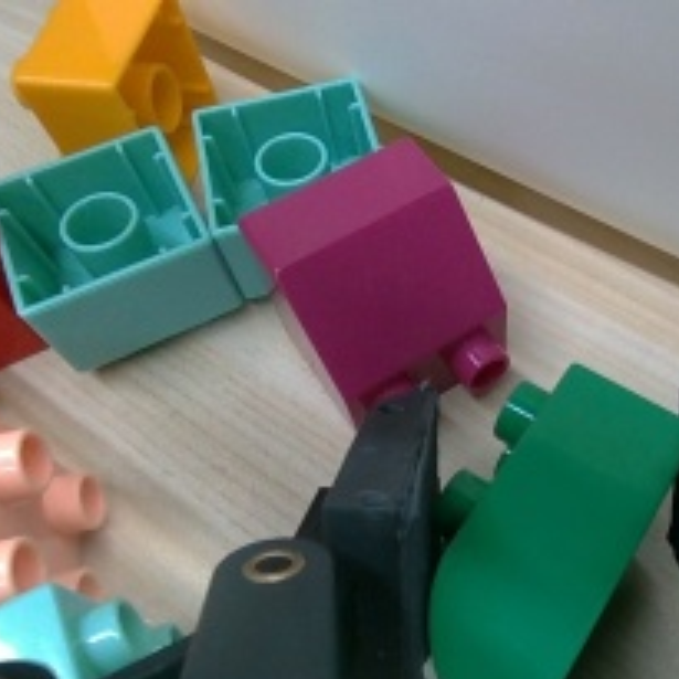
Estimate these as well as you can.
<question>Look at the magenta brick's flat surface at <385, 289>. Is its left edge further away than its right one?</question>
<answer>no</answer>
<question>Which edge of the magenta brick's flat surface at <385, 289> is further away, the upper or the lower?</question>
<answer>the lower edge</answer>
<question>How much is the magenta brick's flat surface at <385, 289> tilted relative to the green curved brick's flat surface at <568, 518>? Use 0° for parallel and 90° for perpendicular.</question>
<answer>53 deg</answer>
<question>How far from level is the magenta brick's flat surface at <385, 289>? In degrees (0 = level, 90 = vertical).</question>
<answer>52 deg</answer>
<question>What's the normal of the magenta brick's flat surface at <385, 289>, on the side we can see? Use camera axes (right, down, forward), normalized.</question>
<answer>x=0.21, y=0.23, z=-0.95</answer>
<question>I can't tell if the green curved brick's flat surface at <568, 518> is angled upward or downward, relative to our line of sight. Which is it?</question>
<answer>upward</answer>
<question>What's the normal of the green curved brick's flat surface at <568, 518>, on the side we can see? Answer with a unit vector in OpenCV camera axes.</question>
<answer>x=-0.14, y=-0.57, z=-0.81</answer>
